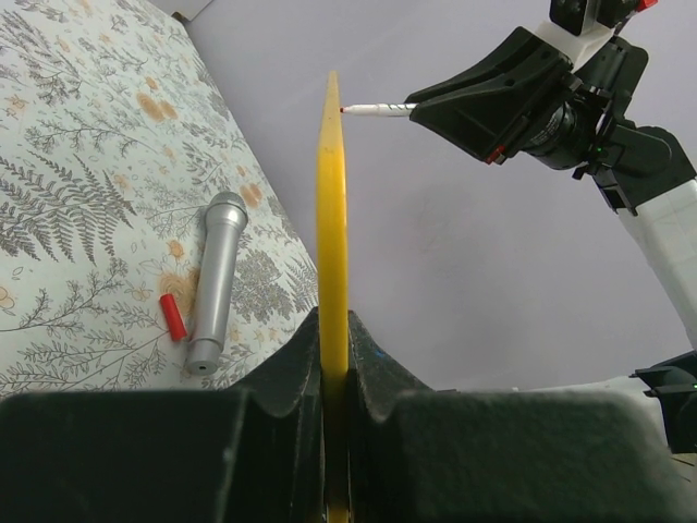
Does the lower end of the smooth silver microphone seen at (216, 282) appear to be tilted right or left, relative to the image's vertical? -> left
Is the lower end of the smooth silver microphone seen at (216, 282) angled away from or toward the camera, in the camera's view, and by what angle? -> 45° toward
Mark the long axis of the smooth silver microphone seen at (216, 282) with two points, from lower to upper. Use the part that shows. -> (201, 375) and (231, 192)
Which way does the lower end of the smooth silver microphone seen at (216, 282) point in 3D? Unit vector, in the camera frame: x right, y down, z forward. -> (0.10, 0.69, -0.72)
